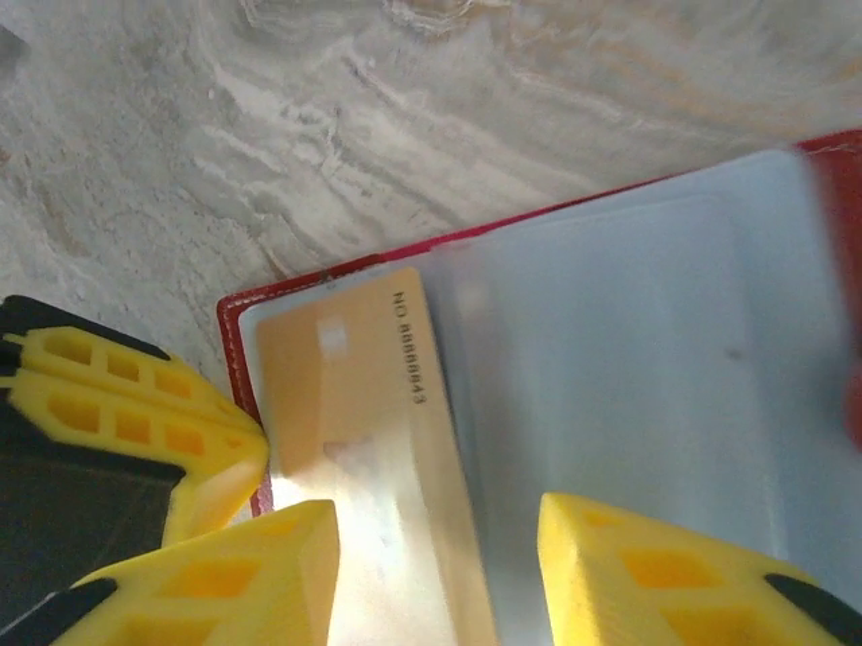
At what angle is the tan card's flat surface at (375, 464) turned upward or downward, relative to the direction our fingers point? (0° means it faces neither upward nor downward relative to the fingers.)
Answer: Up by 22 degrees.
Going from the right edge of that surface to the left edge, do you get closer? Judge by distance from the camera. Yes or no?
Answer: No.
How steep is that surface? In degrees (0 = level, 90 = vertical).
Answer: 6 degrees.
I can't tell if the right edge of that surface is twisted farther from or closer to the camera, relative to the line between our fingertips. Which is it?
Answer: Closer.
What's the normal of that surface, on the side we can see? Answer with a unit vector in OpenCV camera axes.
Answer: x=-0.50, y=0.05, z=-0.87
